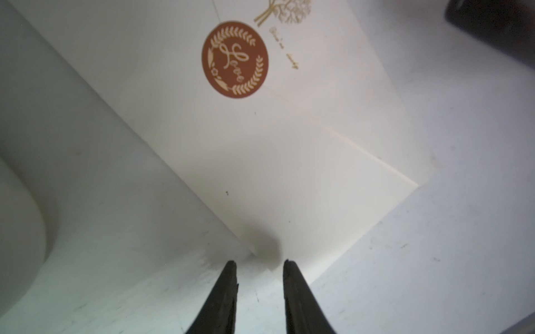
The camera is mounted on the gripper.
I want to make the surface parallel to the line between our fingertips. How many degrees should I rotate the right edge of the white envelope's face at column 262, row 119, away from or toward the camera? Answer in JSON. {"turn": "toward", "degrees": 6}
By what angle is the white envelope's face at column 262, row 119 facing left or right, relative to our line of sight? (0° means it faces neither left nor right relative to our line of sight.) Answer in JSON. {"direction": "right", "degrees": 5}
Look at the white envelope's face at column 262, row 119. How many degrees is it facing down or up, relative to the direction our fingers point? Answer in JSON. {"direction": "up", "degrees": 15}
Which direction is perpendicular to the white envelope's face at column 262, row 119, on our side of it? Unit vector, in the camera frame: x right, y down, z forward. [0.12, 0.22, -0.97]
